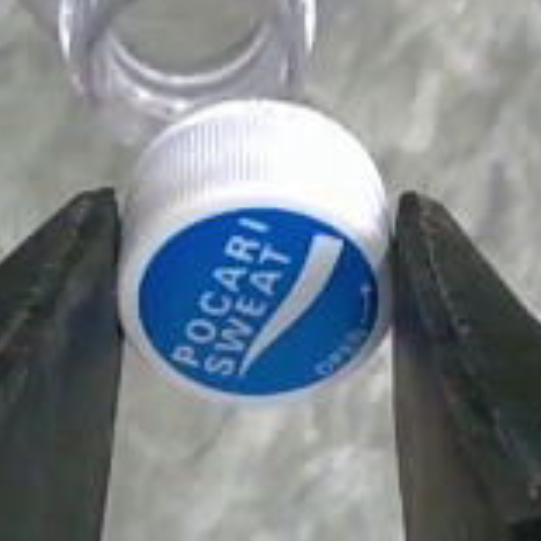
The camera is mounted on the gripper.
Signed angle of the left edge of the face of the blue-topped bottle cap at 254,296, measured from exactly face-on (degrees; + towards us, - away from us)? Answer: 0
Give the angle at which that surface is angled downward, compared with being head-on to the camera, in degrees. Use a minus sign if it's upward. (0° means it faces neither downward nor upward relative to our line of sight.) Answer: 41
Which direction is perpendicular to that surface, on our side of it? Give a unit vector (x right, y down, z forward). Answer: x=0.00, y=0.64, z=-0.77
